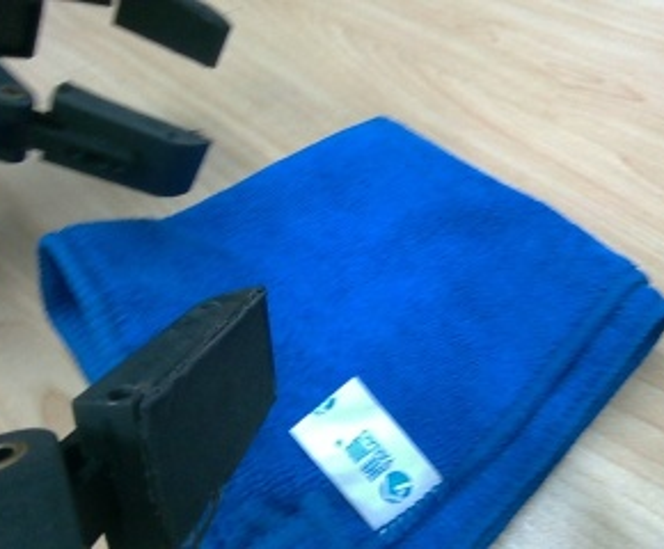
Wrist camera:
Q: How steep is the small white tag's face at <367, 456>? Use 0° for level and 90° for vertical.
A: 3 degrees
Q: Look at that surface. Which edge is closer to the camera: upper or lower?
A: Lower
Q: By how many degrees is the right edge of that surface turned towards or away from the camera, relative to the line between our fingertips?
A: Towards by 1 degree
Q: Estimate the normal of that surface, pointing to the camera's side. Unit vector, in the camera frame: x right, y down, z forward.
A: [-0.20, -0.59, -0.79]
